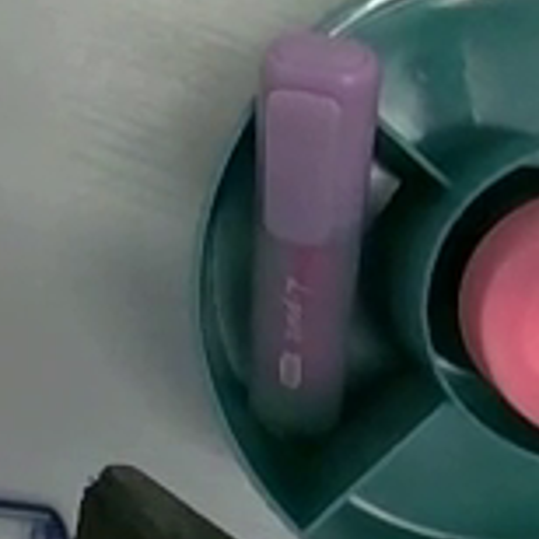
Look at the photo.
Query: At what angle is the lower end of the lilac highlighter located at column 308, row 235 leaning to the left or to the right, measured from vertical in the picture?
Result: left by 5 deg
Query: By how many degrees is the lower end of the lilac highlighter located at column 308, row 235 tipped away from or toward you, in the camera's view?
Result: away by 42 deg
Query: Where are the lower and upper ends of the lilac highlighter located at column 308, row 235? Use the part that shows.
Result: column 292, row 434 and column 324, row 33
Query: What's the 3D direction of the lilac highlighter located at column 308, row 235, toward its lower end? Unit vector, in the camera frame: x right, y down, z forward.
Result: (-0.04, 0.73, 0.68)
